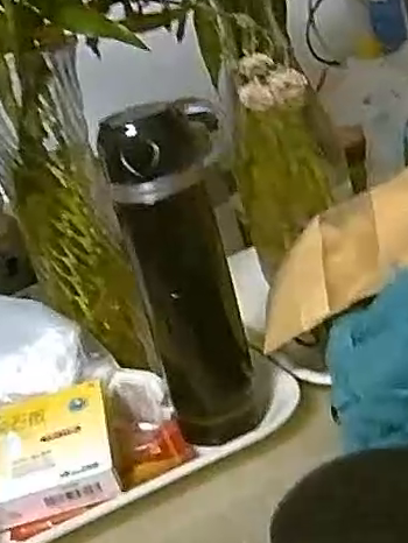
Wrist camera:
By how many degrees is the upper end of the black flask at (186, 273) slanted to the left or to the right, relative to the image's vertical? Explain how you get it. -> Ends: upper (143, 104); lower (227, 443)
Result: 14 degrees left.
